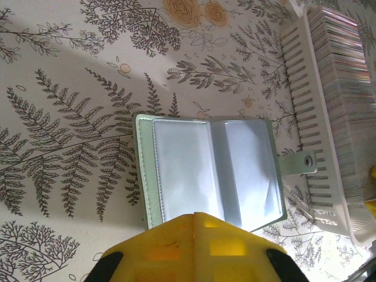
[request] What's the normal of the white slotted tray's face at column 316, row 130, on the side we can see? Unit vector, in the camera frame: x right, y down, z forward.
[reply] (-0.96, 0.08, -0.28)
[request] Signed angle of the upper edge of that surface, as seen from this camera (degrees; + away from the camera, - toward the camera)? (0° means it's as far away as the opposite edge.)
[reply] -5
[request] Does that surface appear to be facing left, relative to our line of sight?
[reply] yes
